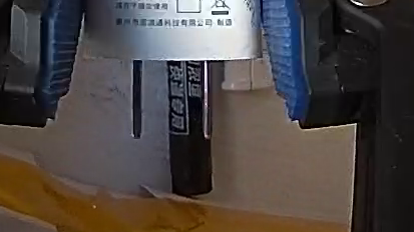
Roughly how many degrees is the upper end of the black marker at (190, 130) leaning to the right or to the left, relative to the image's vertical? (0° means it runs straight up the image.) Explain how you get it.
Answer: Ends: upper (188, 62); lower (191, 197)
Result: 2 degrees left
